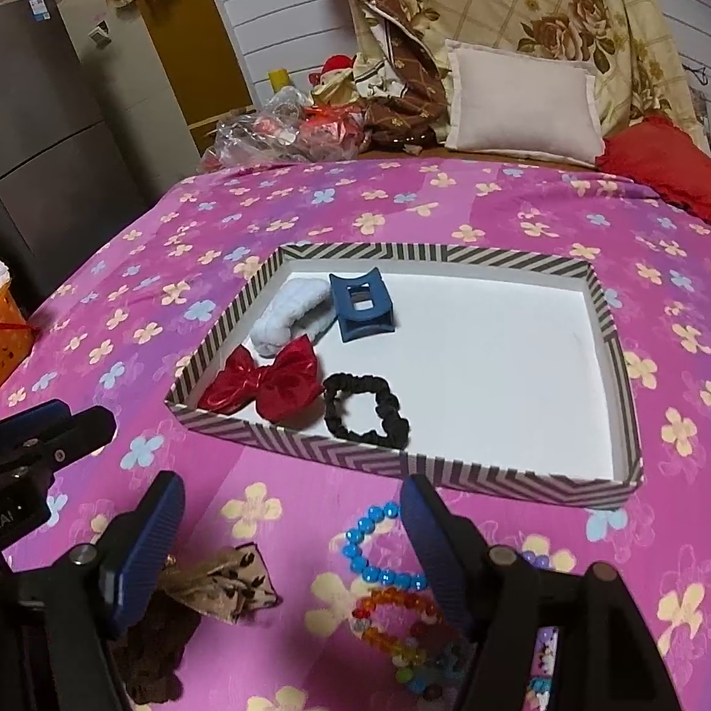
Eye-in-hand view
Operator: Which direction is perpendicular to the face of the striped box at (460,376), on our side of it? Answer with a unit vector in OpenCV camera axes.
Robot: (-0.15, -0.69, -0.70)
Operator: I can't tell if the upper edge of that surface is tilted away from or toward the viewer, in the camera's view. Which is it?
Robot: away
